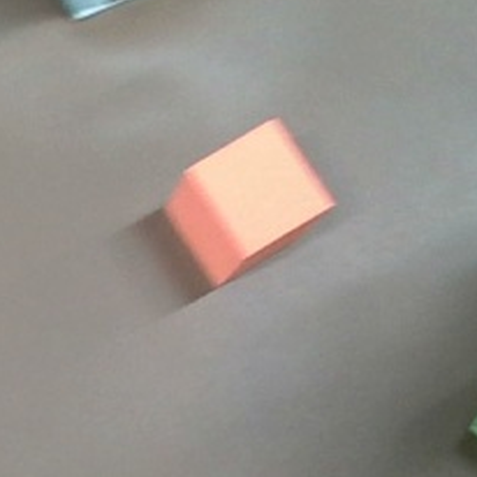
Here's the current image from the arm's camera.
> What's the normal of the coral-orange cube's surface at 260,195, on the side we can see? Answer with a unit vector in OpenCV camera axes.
(0.23, -0.28, -0.93)
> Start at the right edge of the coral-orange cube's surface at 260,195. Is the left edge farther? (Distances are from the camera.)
No.
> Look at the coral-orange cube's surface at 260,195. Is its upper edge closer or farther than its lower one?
Farther.
